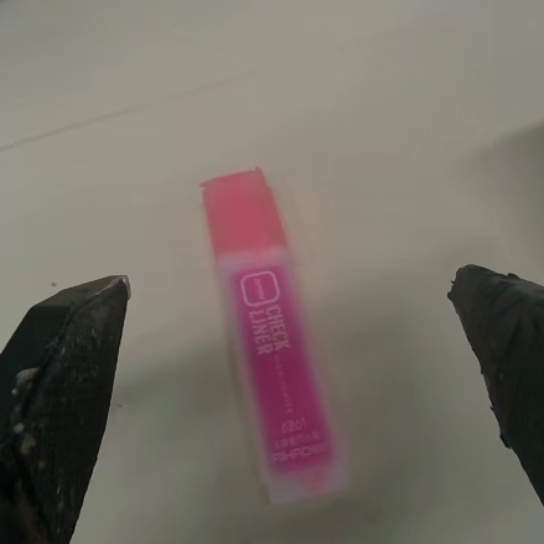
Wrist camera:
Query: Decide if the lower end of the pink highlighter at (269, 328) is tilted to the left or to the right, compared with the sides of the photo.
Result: To the right
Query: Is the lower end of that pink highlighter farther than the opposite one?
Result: No
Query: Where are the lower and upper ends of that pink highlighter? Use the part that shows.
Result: (309, 497) and (232, 174)
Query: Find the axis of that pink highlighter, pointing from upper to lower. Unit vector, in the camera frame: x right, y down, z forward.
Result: [0.22, 0.87, -0.44]
